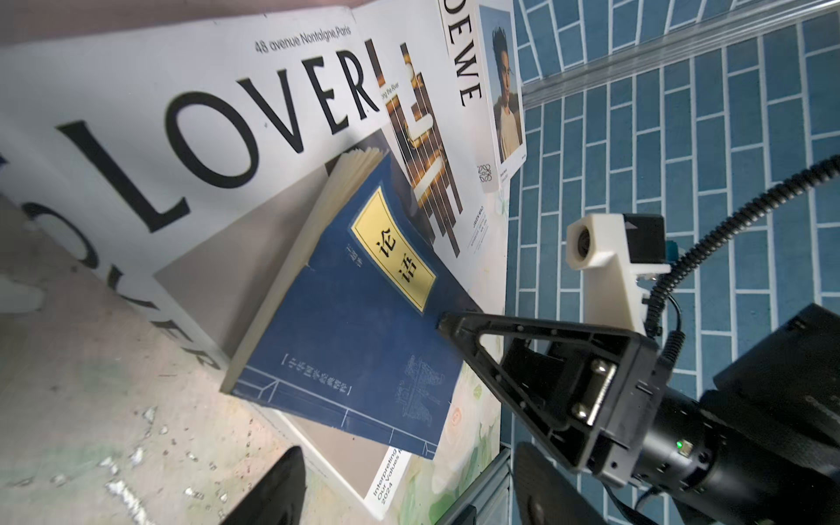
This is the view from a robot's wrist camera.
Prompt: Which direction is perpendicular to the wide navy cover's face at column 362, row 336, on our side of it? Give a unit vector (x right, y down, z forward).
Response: (0.79, 0.04, -0.61)

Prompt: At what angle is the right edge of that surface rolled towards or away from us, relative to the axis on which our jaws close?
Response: 49° away

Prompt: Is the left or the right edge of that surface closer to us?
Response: left

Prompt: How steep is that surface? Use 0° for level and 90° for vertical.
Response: 7°

